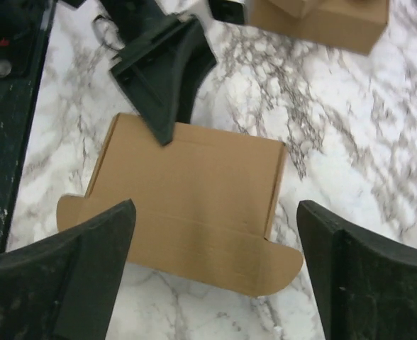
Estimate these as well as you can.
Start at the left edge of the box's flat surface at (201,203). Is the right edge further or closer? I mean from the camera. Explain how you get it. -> Normal (right, down, forward): [-0.19, -0.26, -0.95]
Result: closer
